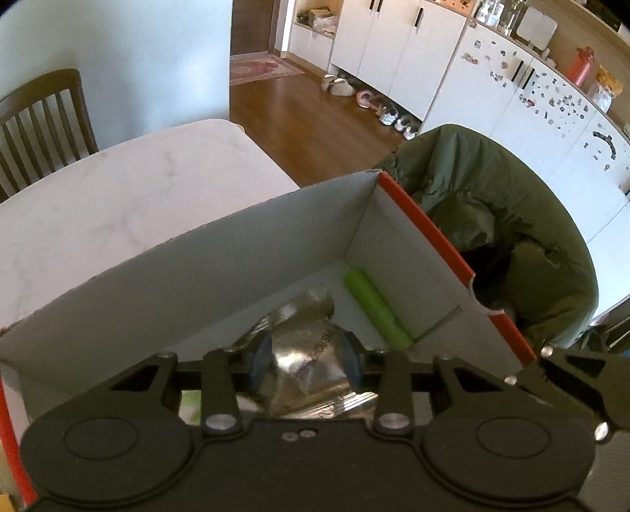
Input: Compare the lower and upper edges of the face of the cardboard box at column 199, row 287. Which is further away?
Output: the lower edge
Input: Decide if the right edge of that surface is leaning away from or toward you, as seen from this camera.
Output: away from me
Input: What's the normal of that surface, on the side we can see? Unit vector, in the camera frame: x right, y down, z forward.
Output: x=0.56, y=0.71, z=-0.42
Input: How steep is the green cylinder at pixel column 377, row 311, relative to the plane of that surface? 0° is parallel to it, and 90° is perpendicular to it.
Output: 85°
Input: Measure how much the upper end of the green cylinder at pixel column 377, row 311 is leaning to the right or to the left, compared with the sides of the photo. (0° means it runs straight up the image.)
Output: to the left by 34°
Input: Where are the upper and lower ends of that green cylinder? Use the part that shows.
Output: column 349, row 270 and column 404, row 351
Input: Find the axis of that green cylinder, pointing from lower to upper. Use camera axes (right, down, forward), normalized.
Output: x=-0.52, y=-0.77, z=0.38
